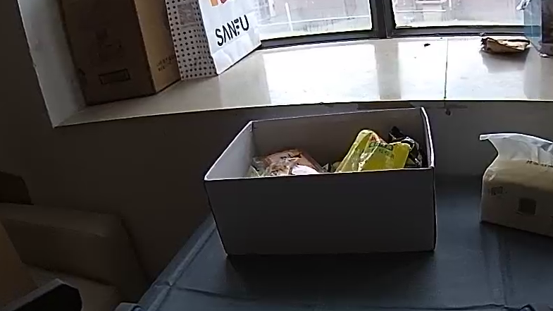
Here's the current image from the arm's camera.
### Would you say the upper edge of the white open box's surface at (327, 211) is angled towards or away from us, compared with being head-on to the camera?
Towards.

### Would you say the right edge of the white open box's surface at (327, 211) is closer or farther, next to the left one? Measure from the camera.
Closer.

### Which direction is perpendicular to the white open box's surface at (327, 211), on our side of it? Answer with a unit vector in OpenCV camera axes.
x=-0.24, y=0.43, z=-0.87

